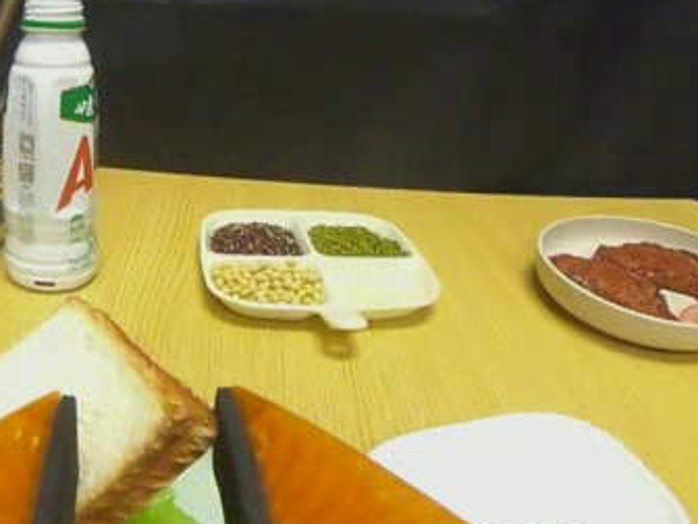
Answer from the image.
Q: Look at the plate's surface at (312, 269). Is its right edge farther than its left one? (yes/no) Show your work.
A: Normal (right, down, forward): (0.13, -0.89, -0.44)
Result: Yes.
